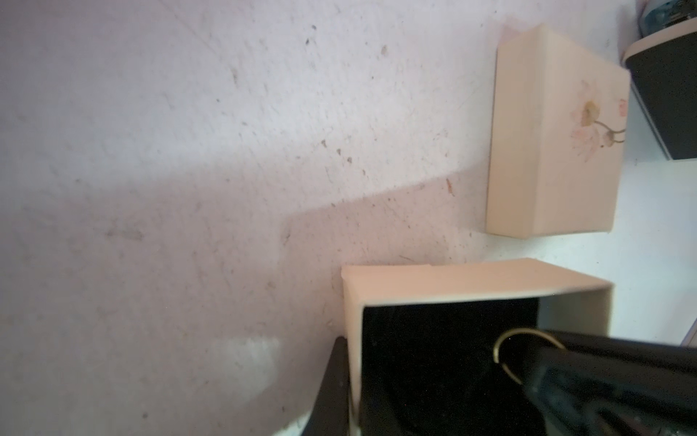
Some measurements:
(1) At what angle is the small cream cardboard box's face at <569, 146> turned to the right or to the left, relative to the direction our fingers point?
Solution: 26 degrees right.
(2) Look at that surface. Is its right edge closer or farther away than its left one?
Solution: Farther away.
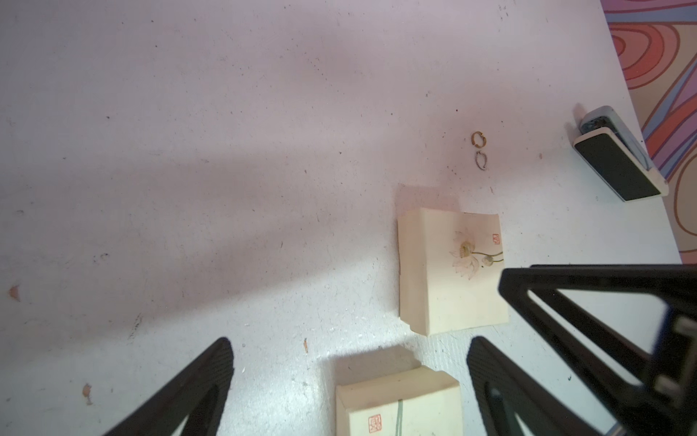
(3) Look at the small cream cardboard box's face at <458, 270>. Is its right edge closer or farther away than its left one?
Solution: Farther away.
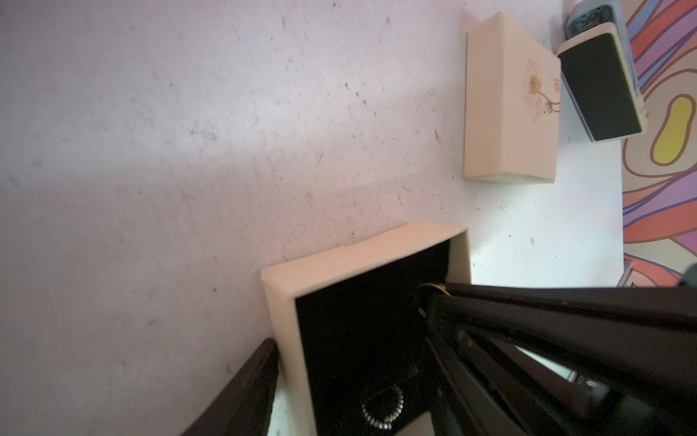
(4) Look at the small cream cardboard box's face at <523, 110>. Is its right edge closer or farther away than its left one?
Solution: Farther away.
